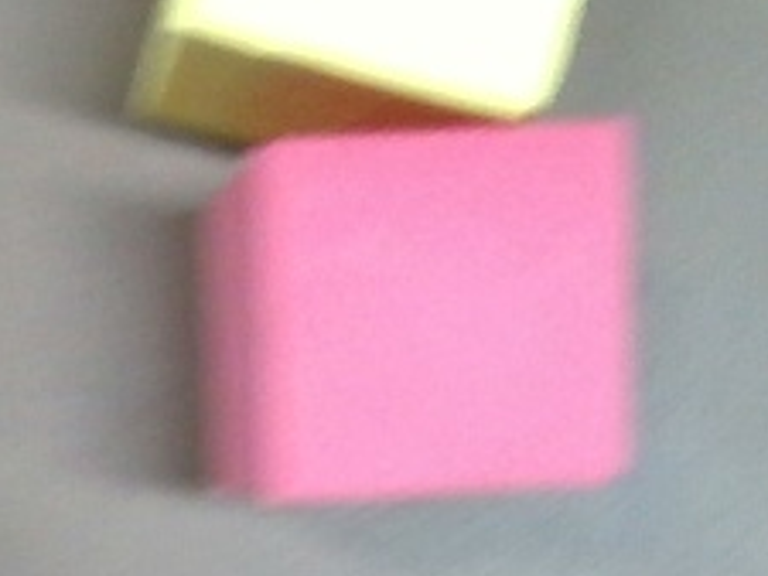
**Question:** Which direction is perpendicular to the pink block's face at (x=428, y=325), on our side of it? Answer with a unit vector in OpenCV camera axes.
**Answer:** x=0.25, y=-0.14, z=-0.96

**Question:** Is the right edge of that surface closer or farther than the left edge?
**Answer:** Farther

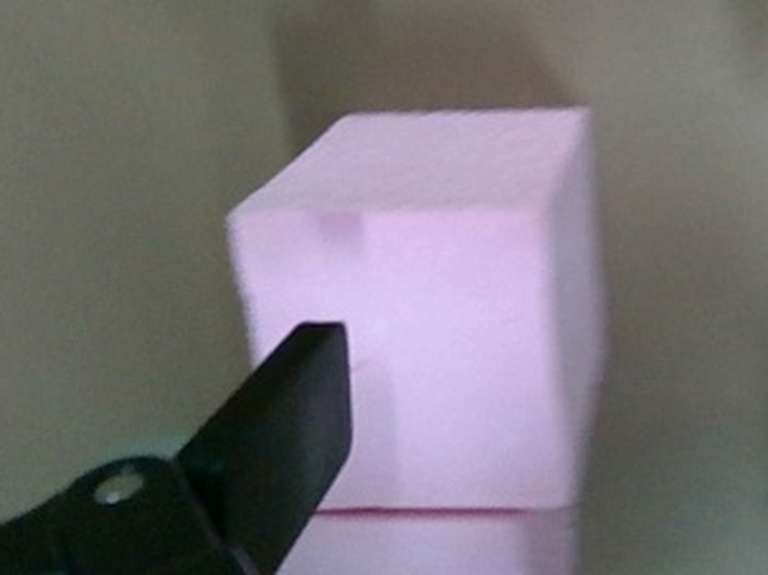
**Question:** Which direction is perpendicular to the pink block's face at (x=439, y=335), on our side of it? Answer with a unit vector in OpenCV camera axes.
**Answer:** x=-0.27, y=0.47, z=-0.84

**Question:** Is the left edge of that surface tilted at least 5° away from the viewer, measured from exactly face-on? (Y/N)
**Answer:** Y

